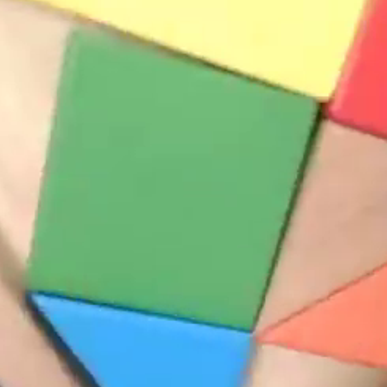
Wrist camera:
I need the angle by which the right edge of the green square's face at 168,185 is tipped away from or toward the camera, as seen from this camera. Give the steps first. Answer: Normal (right, down, forward): x=0.14, y=0.18, z=-0.97
Result: 6° away
